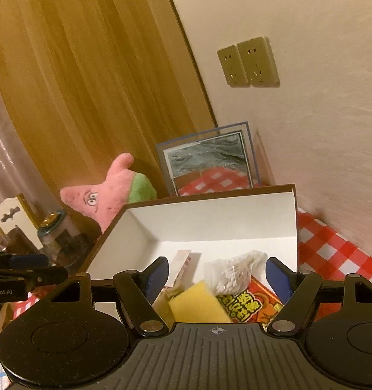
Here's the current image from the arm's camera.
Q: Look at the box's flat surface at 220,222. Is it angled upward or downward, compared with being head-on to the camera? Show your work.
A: Normal (right, down, forward): (-0.33, 0.62, -0.71)
Result: down
